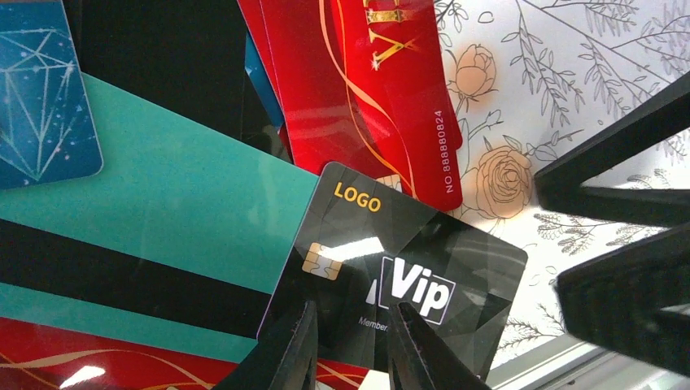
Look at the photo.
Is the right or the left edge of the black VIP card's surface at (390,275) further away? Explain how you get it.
Normal (right, down, forward): x=0.38, y=0.04, z=-0.92
Result: The right edge

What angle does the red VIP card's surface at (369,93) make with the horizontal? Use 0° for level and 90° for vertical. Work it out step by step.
Normal (right, down, forward): x=0.38, y=0.06, z=-0.92
Up: x=0.37, y=0.04, z=-0.93
Result: 1°

